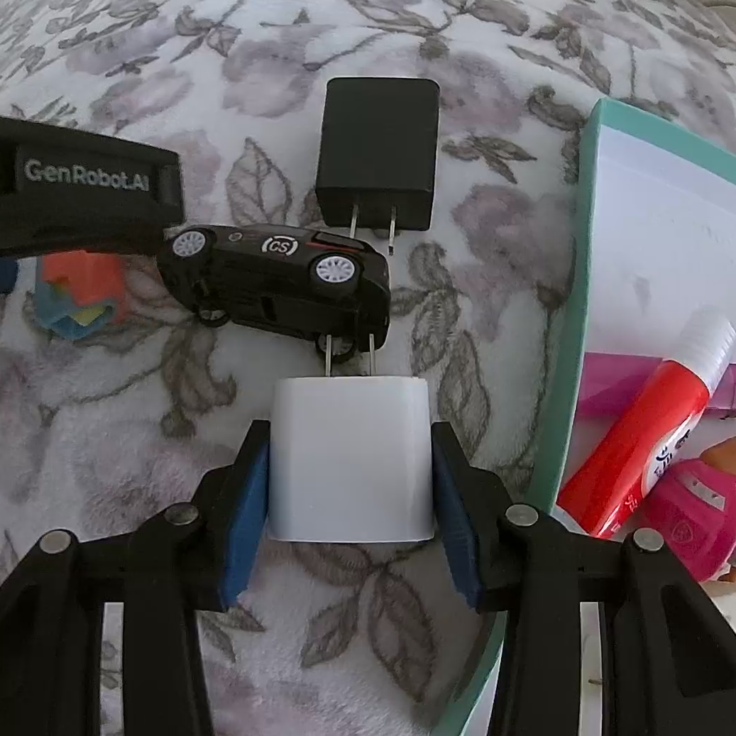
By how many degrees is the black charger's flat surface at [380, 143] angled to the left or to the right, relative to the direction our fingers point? left by 6 deg
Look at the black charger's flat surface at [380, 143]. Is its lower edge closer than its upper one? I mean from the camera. yes
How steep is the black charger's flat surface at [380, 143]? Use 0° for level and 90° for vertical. 5 deg
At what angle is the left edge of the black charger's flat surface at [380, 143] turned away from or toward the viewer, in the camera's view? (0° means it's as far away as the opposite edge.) away by 1 deg
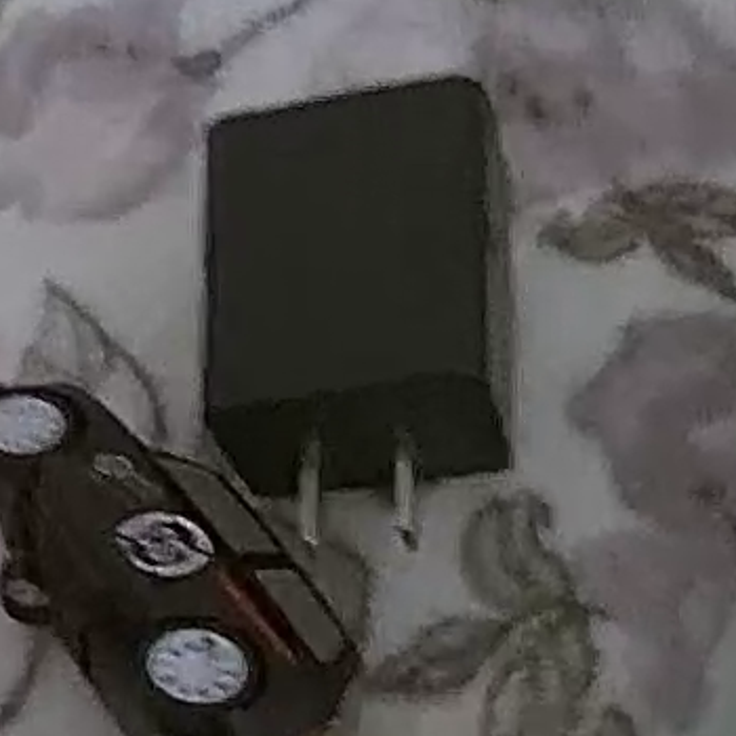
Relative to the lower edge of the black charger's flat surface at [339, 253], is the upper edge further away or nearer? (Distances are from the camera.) further away
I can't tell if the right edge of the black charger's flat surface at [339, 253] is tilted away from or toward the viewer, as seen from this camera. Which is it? toward
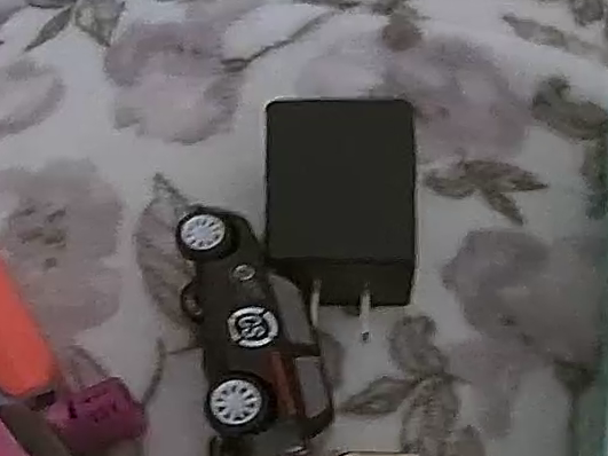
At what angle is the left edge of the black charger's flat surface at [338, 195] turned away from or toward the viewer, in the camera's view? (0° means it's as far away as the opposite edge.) 0 deg
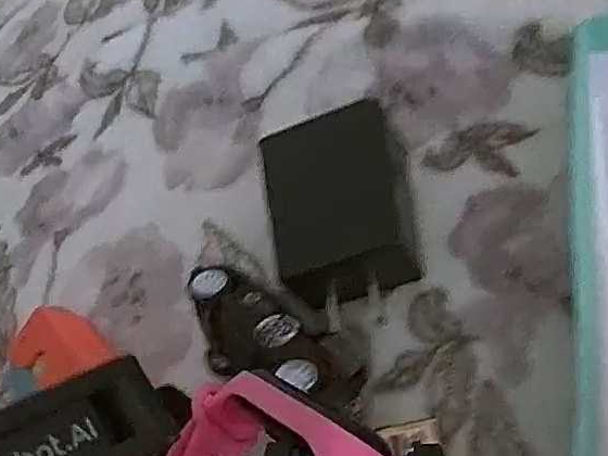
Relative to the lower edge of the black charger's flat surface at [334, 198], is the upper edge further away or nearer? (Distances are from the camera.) further away
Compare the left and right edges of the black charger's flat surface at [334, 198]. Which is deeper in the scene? left
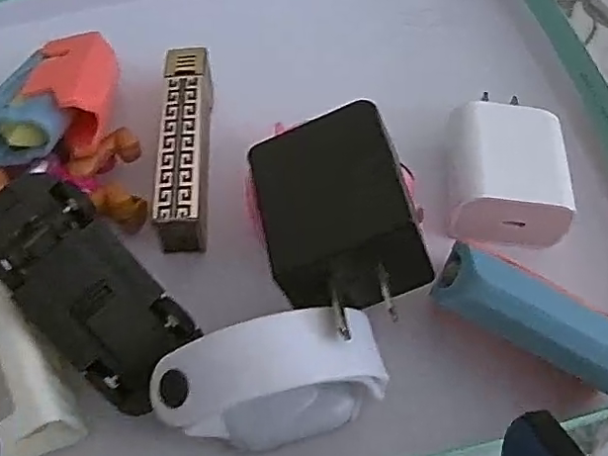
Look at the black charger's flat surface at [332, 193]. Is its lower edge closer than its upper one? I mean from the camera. yes
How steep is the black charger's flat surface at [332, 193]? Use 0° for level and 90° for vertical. 20 deg
